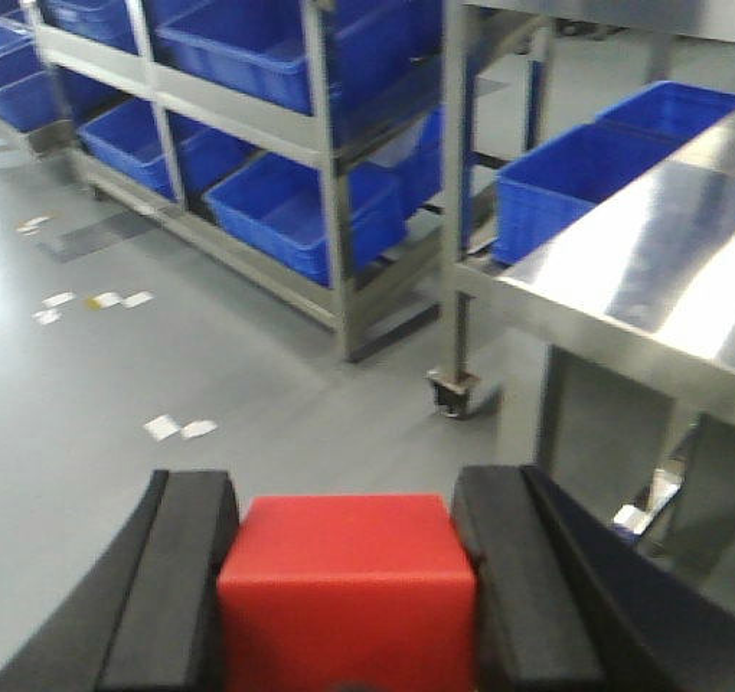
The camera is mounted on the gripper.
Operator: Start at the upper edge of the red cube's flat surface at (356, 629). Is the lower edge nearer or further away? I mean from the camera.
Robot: further away
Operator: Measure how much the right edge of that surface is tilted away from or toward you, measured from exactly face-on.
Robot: 2° away from me
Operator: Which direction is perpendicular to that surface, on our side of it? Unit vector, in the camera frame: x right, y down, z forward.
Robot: x=0.04, y=0.26, z=-0.97
